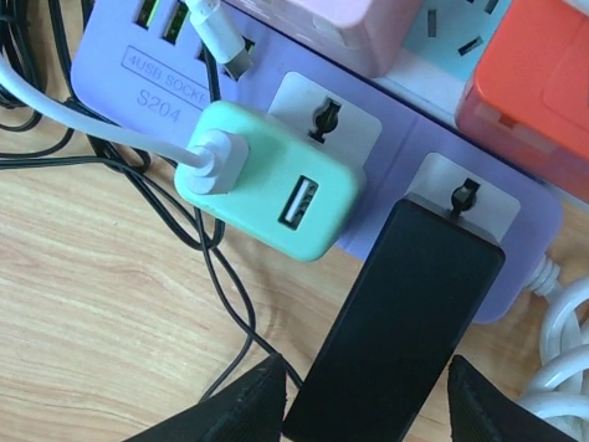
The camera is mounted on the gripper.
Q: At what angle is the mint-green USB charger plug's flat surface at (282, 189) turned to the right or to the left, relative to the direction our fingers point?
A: To the left by 1°.
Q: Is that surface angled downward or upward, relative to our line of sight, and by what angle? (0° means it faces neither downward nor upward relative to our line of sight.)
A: Downward by 4°.
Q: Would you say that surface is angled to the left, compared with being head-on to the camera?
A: Yes.
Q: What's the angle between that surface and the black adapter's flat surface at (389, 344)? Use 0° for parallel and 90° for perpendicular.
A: 4°.
